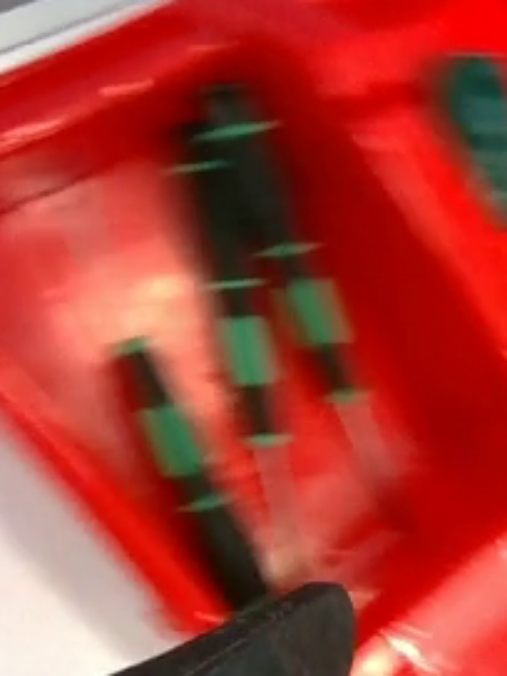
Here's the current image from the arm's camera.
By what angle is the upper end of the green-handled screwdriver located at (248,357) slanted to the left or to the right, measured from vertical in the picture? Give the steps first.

Ends: upper (196,125); lower (298,570)
Result: to the left by 13°

